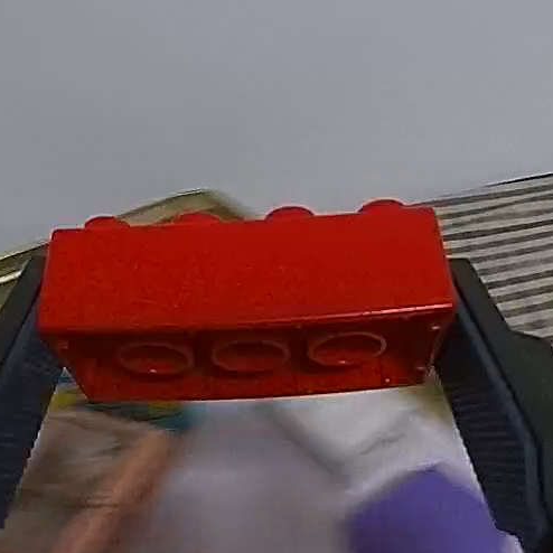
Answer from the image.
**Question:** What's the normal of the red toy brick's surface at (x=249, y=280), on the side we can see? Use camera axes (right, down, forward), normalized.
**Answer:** (0.00, -0.53, -0.85)

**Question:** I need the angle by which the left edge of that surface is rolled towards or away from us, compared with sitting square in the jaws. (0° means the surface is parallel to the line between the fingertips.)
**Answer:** away by 2 deg

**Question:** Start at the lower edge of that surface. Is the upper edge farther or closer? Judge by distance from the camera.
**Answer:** farther

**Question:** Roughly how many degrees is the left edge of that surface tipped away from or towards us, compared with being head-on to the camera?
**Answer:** away by 2 deg

